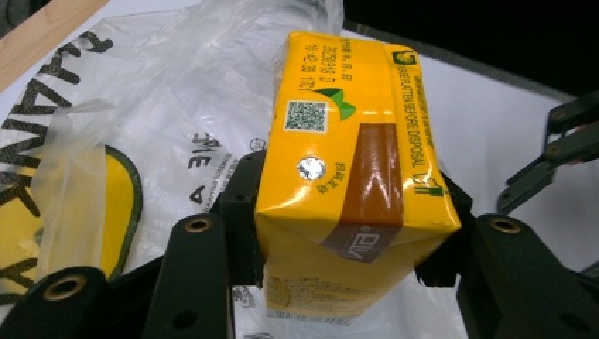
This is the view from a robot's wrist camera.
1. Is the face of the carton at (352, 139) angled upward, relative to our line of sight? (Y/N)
Y
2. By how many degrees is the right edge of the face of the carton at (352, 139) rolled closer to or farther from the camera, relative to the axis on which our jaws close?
farther from the camera by 4°
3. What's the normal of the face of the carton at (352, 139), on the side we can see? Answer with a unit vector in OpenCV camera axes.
[0.07, -0.52, -0.85]
